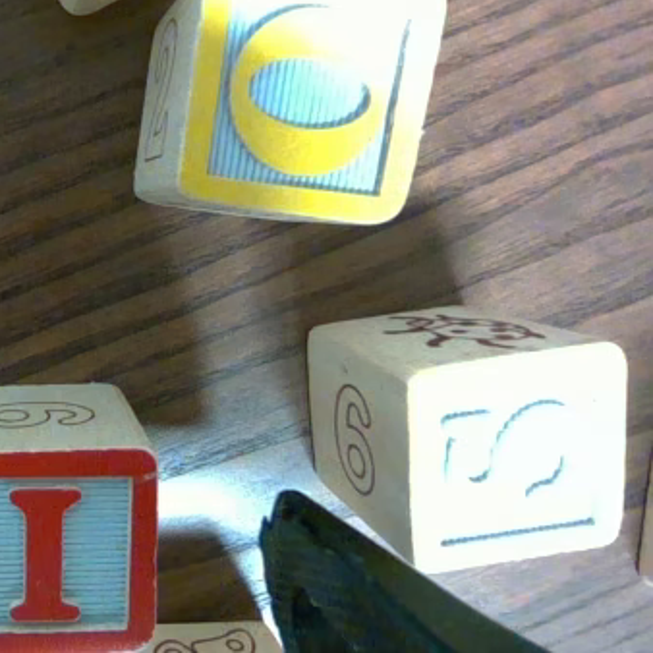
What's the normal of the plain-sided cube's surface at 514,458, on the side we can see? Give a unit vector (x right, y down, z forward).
(0.44, 0.21, -0.87)

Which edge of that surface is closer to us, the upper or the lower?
upper

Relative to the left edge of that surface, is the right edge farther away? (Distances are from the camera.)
yes

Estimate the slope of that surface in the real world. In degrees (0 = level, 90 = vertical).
1°

